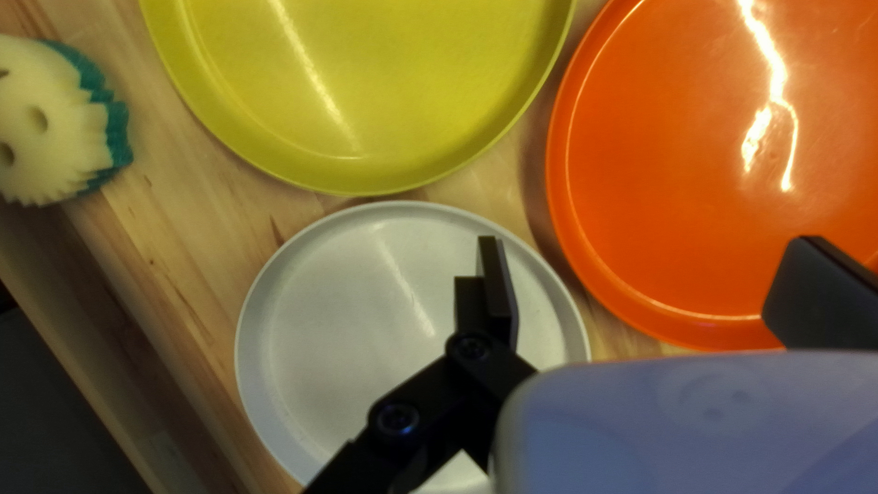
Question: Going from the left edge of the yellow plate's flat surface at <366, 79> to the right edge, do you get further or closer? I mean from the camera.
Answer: Closer.

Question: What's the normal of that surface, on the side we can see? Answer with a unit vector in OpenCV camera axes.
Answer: x=-0.10, y=0.27, z=-0.96

